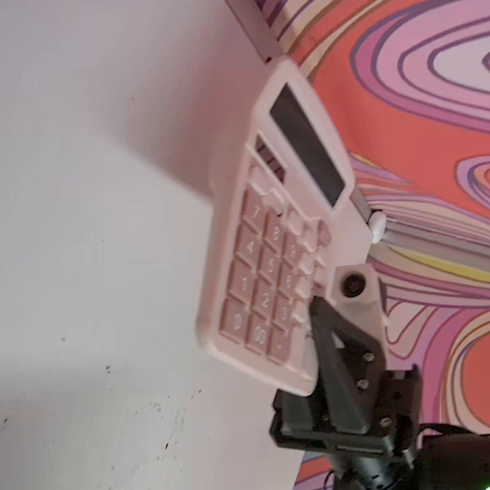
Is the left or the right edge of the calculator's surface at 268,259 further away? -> The right edge.
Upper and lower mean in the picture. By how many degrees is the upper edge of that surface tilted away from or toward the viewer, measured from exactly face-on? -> 0 degrees.
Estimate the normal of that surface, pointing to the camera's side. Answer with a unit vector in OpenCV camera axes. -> x=0.83, y=-0.02, z=-0.56
